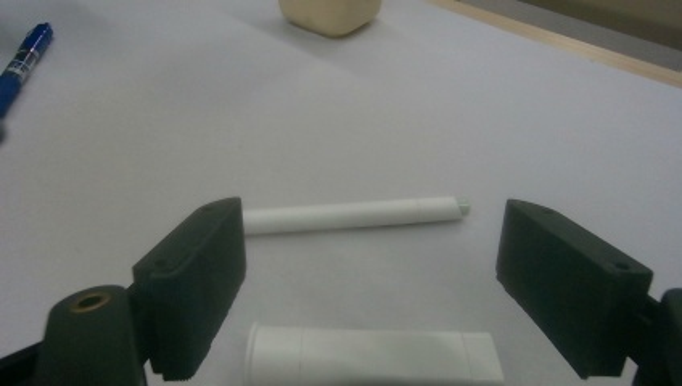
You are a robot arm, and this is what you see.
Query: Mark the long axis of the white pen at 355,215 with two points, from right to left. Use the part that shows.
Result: 469,208 and 243,222
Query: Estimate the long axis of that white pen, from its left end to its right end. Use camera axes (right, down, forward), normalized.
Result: x=1.00, y=-0.06, z=0.08
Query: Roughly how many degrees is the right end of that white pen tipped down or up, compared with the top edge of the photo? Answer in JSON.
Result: {"direction": "up", "degrees": 4}
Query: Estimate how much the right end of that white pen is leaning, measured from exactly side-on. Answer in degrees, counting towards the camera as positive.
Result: -7
